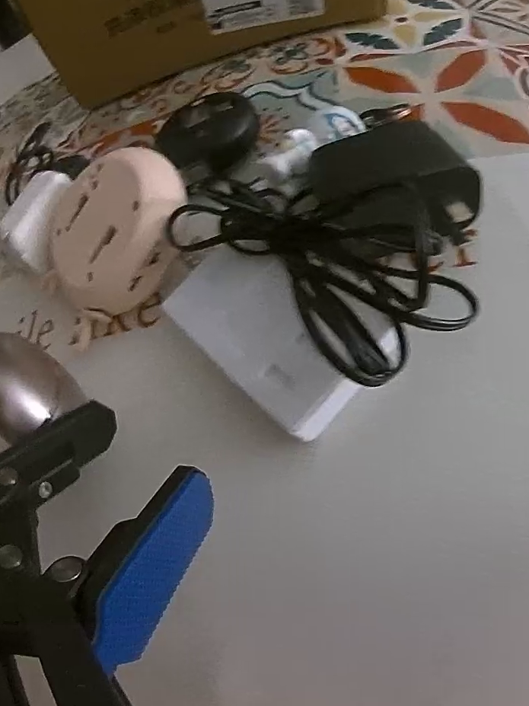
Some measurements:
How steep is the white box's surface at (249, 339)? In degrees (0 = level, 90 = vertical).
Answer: 3 deg
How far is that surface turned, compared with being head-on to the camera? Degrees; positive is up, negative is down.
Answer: 24
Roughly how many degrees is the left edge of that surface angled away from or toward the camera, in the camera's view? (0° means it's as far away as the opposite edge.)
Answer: 27 deg away from the camera
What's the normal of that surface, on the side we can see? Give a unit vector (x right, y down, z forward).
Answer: (-0.39, -0.35, -0.85)
